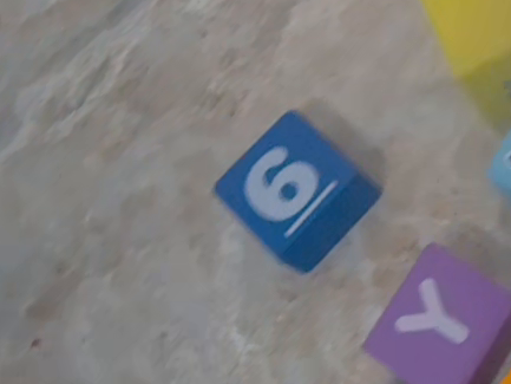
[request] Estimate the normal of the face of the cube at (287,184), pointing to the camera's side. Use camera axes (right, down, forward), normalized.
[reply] [-0.54, -0.33, -0.77]
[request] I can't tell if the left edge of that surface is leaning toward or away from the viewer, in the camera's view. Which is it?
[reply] Away from the viewer
